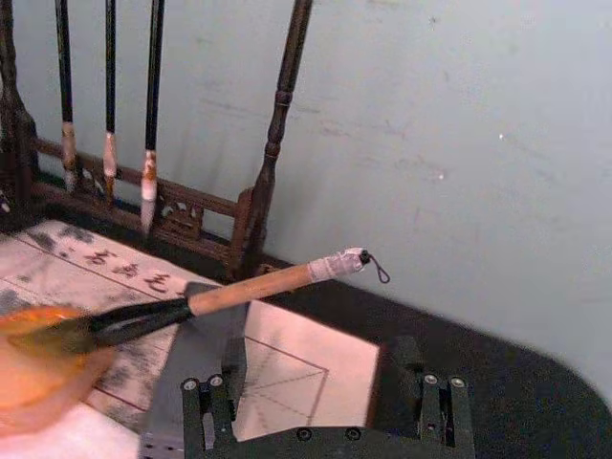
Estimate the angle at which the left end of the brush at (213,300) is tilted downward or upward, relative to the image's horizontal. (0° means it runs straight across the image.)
downward by 15°
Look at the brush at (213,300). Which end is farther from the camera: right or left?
the left end
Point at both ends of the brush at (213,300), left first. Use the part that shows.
(10,355) and (372,256)
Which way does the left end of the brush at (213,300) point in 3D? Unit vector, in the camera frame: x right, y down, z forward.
[-0.93, 0.28, 0.22]
